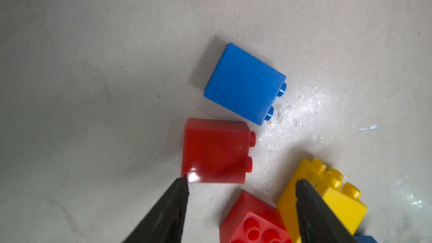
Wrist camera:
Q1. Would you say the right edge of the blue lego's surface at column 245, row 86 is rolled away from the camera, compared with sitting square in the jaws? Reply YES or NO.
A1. YES

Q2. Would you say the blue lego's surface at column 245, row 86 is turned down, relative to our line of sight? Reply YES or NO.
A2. YES

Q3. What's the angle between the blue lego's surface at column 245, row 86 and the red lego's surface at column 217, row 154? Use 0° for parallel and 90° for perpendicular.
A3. 1°.

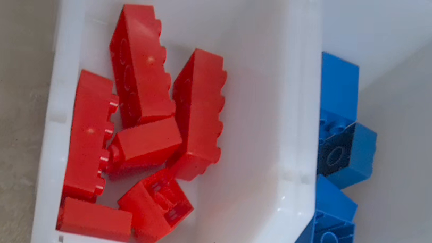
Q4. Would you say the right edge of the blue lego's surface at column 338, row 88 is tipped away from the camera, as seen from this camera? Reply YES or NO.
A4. YES

